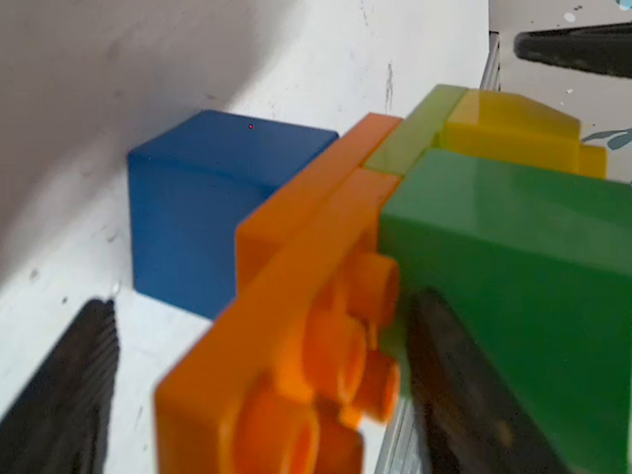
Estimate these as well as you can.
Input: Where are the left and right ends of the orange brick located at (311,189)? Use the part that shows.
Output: (225,269) and (393,112)
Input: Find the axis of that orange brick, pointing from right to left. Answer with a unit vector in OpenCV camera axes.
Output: x=-0.51, y=0.48, z=-0.72
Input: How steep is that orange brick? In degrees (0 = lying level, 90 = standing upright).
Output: 7°
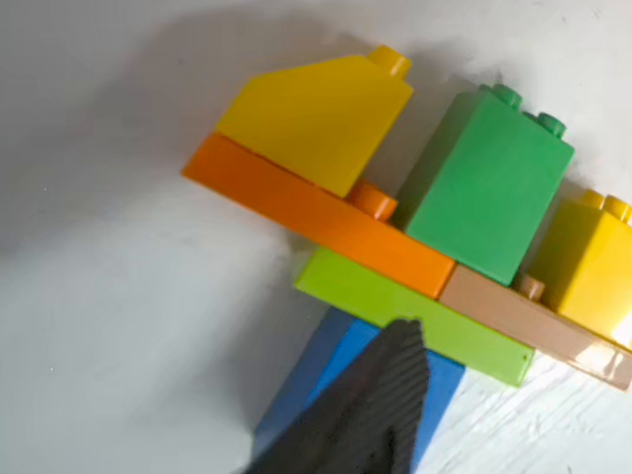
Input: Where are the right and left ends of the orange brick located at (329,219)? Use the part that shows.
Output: (447,281) and (197,149)
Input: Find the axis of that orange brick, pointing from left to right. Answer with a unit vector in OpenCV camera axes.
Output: x=0.86, y=0.50, z=0.13
